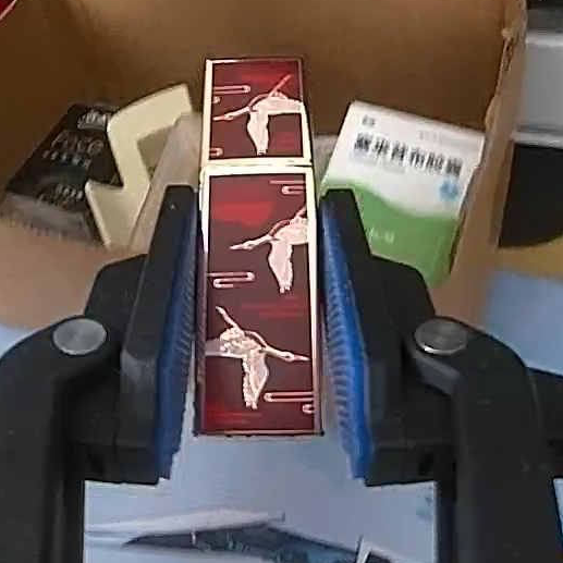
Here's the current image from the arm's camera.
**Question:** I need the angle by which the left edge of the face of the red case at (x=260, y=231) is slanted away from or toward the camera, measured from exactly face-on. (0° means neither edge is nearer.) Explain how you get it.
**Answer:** Normal (right, down, forward): [0.03, -0.34, -0.94]
Result: 0°

